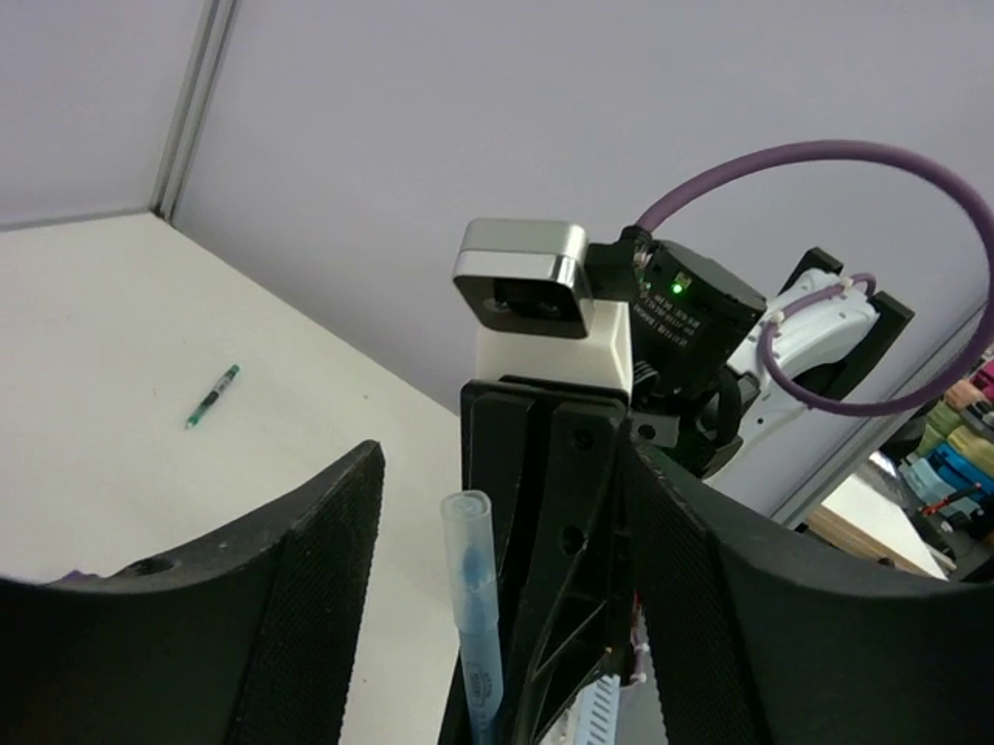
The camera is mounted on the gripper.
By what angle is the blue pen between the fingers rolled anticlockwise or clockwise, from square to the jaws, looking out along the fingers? 2° anticlockwise
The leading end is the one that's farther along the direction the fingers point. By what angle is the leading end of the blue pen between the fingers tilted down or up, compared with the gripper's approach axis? 64° up
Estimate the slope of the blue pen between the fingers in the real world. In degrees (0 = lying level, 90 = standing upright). 58°
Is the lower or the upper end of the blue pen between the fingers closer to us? Upper
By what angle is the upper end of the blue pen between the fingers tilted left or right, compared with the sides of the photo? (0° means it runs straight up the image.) 4° left
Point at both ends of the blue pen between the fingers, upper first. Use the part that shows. 469,491 and 487,744
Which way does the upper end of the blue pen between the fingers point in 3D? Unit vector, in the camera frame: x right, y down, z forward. [-0.04, -0.91, -0.41]
